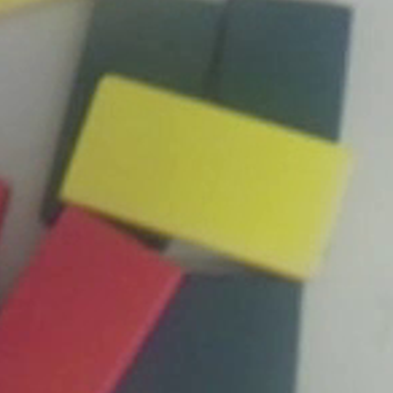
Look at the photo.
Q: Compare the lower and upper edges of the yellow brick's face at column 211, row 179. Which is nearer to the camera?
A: The lower edge
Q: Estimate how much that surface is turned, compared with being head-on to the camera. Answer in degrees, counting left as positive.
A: 2
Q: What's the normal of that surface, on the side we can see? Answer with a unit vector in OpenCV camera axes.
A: x=-0.04, y=-0.20, z=-0.98
